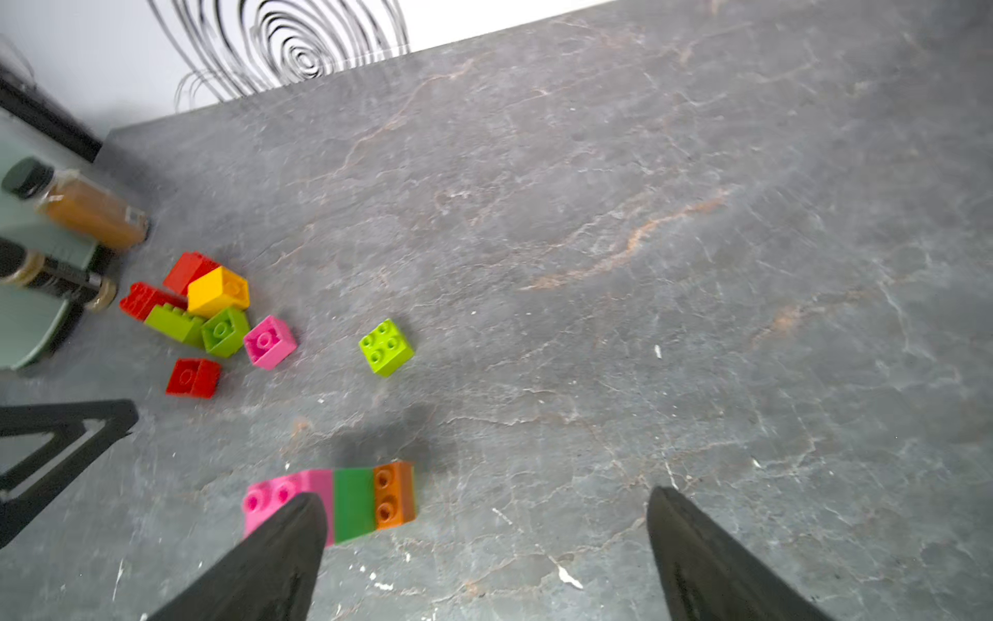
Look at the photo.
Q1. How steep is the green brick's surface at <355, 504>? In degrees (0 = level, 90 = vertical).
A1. 89 degrees.

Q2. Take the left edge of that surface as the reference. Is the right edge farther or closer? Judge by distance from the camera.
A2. Farther.

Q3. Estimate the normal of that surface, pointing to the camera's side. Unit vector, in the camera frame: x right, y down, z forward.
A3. x=0.95, y=-0.27, z=-0.12

